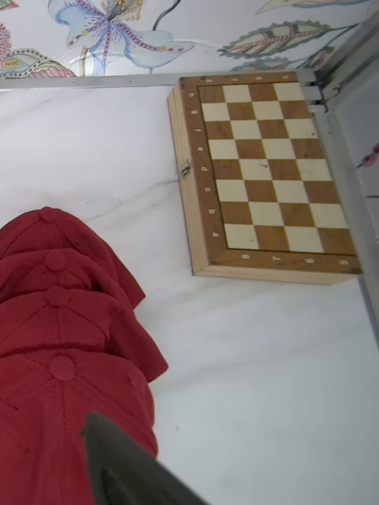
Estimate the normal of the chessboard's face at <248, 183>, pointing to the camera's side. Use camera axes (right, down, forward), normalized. (0.44, -0.38, -0.81)
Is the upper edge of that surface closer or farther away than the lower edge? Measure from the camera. farther away
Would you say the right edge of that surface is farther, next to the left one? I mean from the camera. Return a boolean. true
